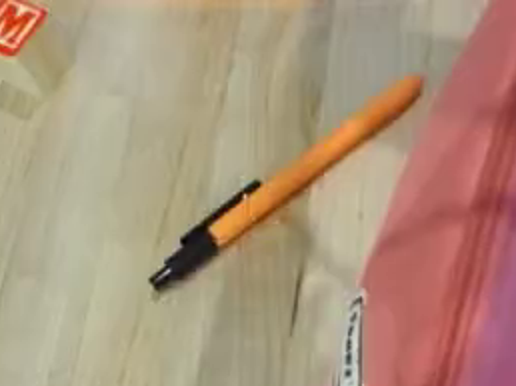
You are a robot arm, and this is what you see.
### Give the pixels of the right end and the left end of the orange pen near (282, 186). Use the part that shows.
(424, 81) and (150, 282)

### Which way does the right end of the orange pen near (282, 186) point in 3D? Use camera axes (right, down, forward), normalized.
x=0.80, y=-0.57, z=0.18

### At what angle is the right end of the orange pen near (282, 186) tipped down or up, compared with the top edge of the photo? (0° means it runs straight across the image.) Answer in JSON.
{"direction": "up", "degrees": 36}

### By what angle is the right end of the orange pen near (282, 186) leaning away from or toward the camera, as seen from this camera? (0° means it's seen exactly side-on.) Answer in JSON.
{"direction": "away", "degrees": 13}

